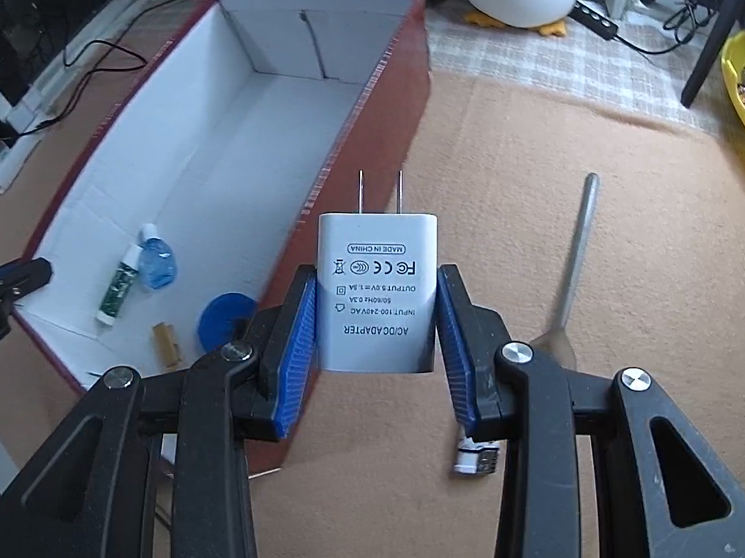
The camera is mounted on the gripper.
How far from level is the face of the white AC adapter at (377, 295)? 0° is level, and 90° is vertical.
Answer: 22°
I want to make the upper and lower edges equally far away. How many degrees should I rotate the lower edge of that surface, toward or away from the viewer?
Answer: turn it 5° toward the viewer
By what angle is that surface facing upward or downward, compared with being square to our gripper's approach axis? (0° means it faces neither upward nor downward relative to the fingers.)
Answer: 28° up
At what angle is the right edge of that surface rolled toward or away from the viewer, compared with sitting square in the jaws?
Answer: 3° toward
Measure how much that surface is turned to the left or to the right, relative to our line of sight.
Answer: 2° left
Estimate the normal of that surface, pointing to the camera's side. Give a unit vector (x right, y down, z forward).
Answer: [-0.05, 0.04, -1.00]
